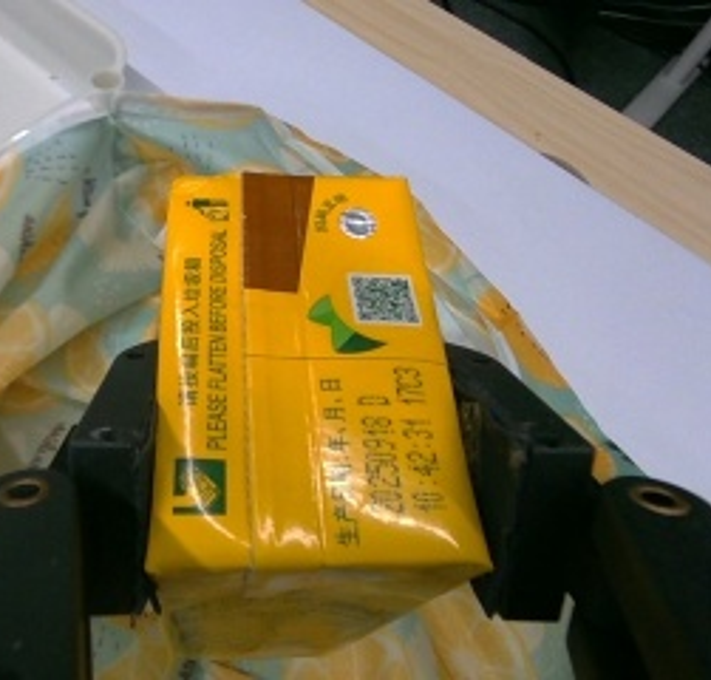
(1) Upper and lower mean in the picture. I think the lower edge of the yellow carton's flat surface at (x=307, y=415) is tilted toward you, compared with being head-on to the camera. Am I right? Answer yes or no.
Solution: Yes
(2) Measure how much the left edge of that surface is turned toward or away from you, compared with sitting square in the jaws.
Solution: 1 deg toward
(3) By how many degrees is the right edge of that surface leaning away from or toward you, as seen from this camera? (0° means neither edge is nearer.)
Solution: 8 deg away
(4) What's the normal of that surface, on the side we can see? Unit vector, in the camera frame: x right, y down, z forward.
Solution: [0.19, -0.49, -0.85]
